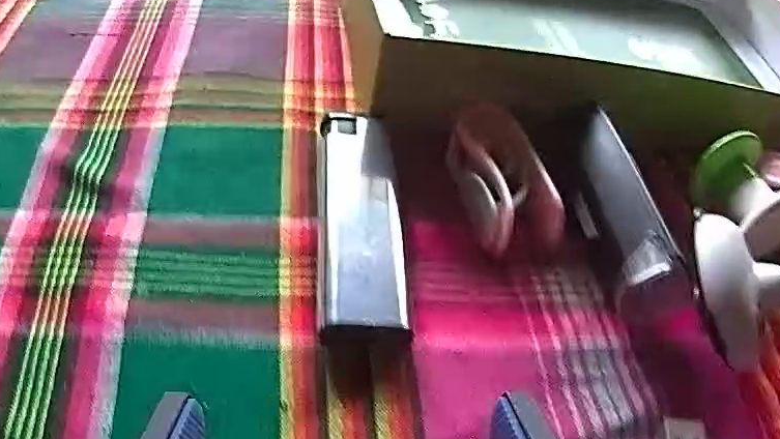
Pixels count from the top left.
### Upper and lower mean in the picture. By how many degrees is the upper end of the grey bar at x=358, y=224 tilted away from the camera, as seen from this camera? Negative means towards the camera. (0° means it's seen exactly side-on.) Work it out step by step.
Ends: upper x=352, y=112; lower x=364, y=336
Axis, lower to upper (right, down, forward): x=-0.07, y=-0.73, z=0.68
Result: 44

